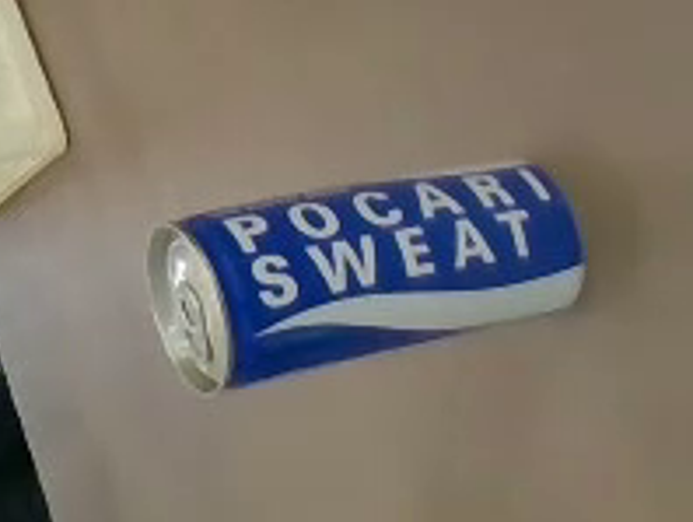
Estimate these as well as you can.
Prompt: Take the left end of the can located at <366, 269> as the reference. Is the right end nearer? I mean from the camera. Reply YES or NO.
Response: NO

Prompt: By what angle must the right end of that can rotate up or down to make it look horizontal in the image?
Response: turn it down by 14 deg

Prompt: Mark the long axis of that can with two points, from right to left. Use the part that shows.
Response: <577, 223> and <158, 325>

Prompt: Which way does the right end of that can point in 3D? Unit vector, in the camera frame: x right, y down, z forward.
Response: [0.84, -0.23, 0.48]

